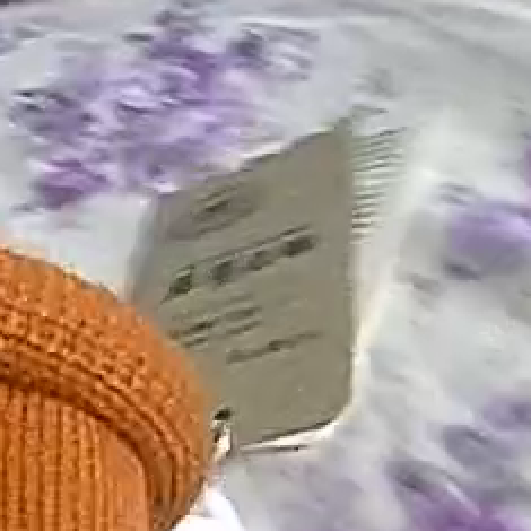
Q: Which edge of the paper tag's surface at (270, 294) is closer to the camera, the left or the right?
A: right
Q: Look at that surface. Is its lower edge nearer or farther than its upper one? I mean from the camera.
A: nearer
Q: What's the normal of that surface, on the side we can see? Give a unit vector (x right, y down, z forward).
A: [-0.40, -0.73, -0.56]
